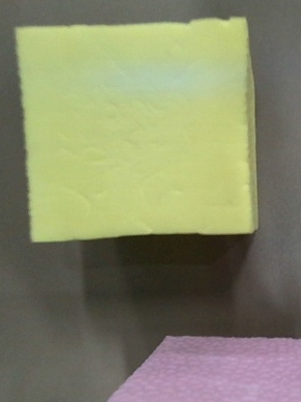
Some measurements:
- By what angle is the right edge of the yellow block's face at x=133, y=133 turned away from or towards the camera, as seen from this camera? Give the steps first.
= Normal (right, down, forward): [-0.29, -0.04, -0.96]
Result: towards by 19°
